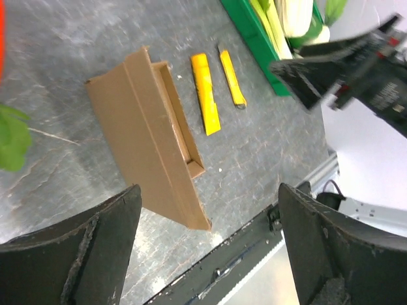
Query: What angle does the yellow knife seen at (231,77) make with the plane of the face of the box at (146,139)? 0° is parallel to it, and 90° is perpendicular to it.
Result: 5°
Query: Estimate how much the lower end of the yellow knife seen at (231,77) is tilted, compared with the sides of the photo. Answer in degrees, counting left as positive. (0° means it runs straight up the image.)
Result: -18
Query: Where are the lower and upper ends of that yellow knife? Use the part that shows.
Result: (241,109) and (220,42)
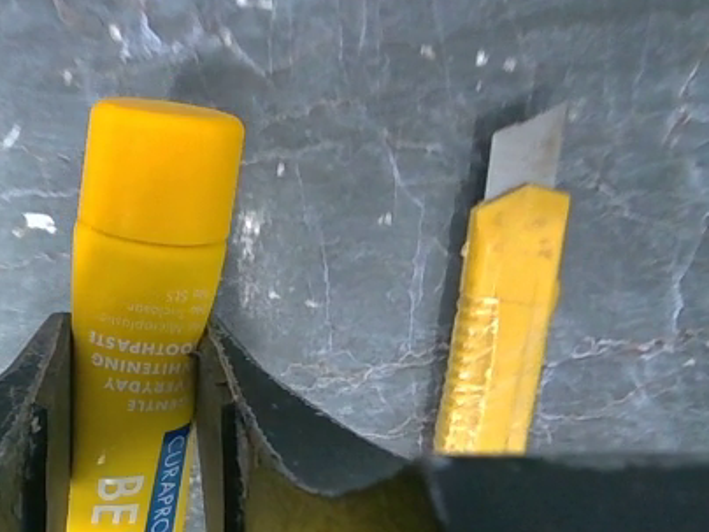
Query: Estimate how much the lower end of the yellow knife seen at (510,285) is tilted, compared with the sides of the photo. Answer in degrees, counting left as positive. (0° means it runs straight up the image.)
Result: 9
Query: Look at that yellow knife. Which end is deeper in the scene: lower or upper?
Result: lower
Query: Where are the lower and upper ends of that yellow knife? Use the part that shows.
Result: (481,462) and (539,104)
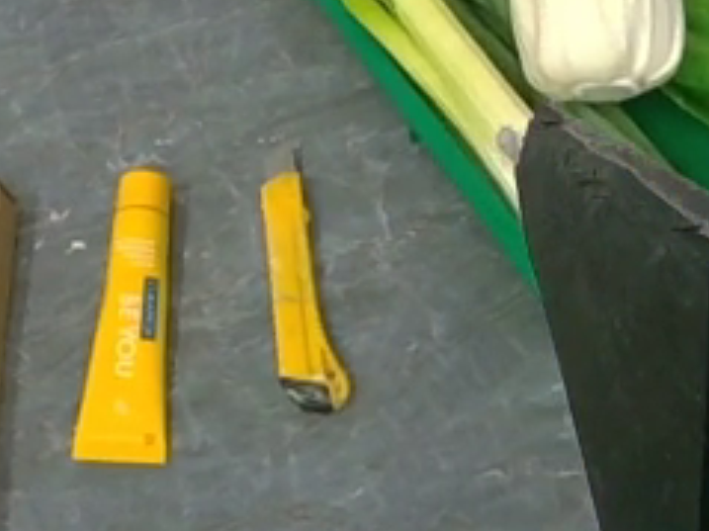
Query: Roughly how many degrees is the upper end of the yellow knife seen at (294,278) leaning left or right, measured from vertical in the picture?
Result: left by 7°
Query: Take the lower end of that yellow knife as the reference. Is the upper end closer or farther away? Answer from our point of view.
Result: farther away
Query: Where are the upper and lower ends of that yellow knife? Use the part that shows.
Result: (278,148) and (310,414)
